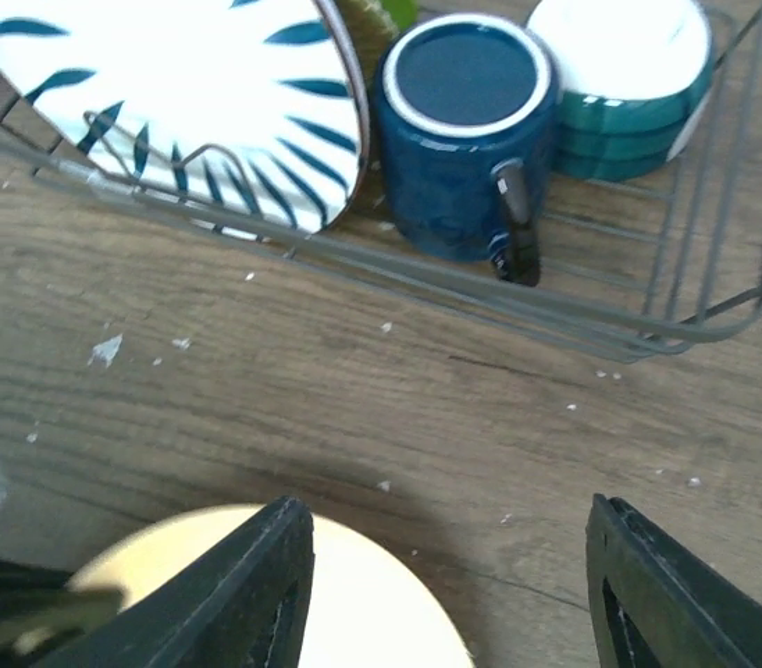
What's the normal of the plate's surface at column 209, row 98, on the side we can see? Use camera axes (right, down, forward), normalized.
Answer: (-0.39, 0.78, -0.49)
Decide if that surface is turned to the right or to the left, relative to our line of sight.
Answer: To the left.
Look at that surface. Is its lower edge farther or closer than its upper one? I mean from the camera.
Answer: Farther.
